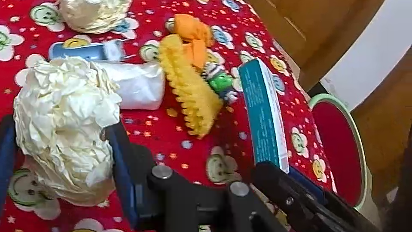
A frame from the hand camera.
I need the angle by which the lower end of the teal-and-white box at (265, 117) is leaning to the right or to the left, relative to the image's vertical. Right by 11 degrees
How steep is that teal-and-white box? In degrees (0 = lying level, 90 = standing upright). 12 degrees
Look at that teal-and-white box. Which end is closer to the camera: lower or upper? Lower
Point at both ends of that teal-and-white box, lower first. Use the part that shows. (273, 176) and (251, 60)
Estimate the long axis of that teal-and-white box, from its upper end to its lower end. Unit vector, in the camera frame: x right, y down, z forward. (0.17, 0.95, -0.24)
